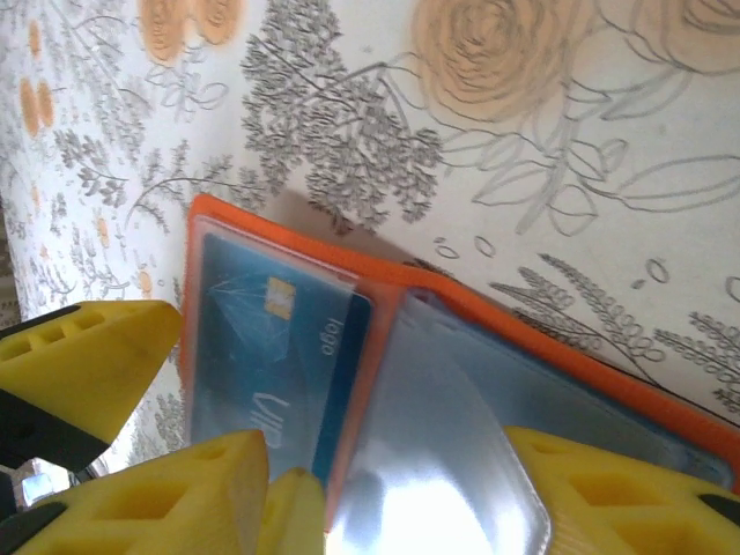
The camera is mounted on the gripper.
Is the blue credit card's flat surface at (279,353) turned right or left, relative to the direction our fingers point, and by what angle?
27° left
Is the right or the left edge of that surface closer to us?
the right edge
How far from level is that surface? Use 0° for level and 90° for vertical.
16°
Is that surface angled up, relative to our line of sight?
no
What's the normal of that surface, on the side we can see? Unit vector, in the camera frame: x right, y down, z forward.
[-0.45, 0.30, -0.84]
